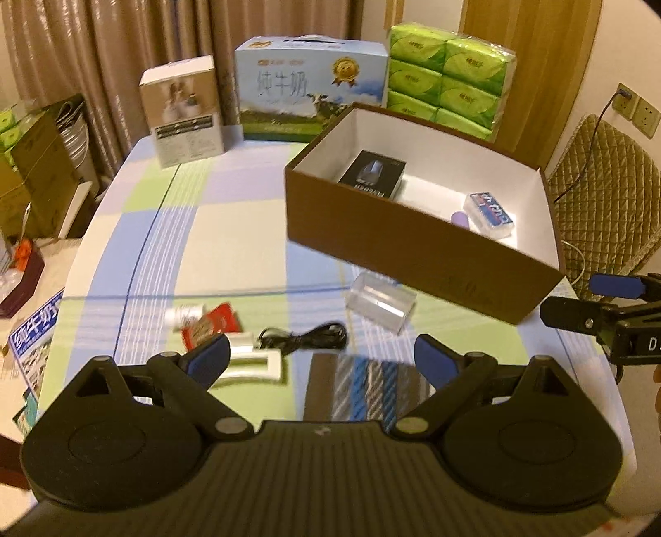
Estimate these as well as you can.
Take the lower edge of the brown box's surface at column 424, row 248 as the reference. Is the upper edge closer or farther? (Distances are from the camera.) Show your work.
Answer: Normal (right, down, forward): [-0.40, 0.72, -0.57]
Result: Closer
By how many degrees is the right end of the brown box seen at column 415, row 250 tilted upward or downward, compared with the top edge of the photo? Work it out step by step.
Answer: Ends: right column 551, row 307; left column 274, row 199
Result: Down by 21 deg
